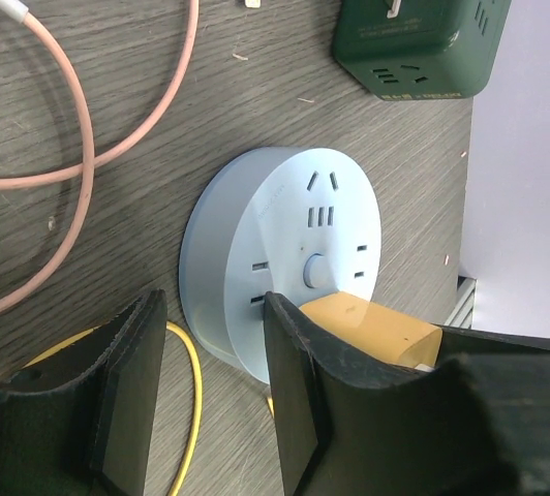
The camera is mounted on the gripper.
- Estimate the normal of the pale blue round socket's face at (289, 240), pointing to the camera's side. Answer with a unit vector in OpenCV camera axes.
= [0.70, 0.19, -0.69]
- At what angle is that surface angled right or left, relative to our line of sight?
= 47° right
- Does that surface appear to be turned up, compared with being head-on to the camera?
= No
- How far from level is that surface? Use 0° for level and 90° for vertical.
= 7°
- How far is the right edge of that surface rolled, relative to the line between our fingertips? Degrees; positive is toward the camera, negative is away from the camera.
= -36
